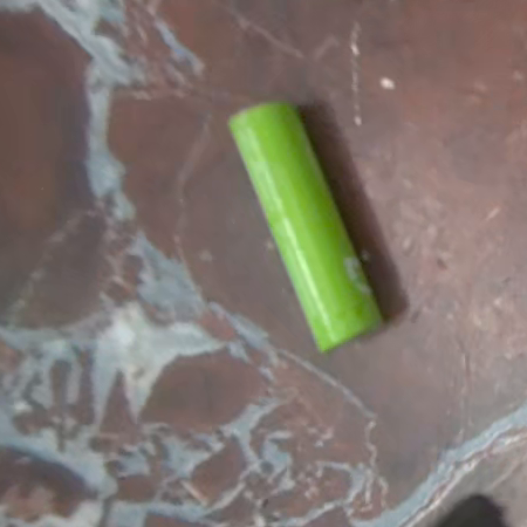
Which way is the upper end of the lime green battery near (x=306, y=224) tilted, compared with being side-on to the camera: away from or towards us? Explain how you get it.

Ends: upper (x=256, y=105); lower (x=354, y=339)
Axis, lower to upper (right, down, forward): x=-0.37, y=-0.91, z=0.21
Result: away from us

